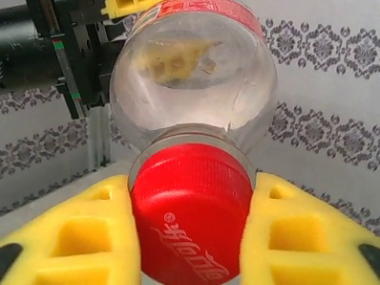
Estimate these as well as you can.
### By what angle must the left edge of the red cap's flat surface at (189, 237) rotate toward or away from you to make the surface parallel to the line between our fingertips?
turn it 2° toward me

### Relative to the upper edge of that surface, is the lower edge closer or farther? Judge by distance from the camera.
farther

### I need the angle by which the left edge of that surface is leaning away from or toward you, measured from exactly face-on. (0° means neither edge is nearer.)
3° away from me

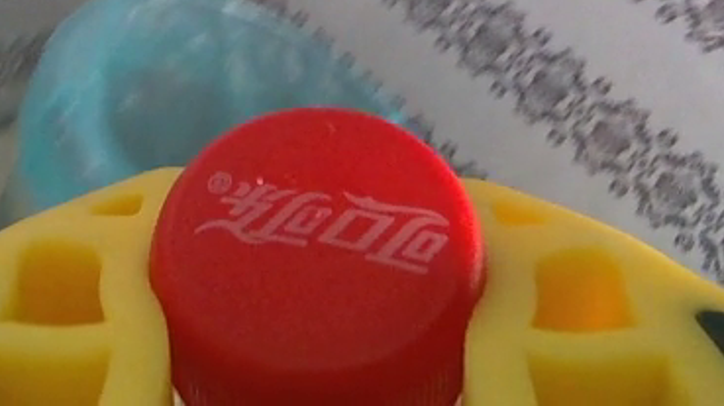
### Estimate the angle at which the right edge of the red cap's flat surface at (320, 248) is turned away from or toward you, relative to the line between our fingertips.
1° toward me

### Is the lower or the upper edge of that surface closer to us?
the lower edge

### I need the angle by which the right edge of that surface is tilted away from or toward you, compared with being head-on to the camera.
0°

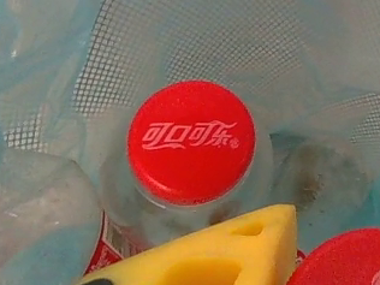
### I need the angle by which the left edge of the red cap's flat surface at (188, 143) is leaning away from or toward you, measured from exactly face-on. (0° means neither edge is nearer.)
1° away from me

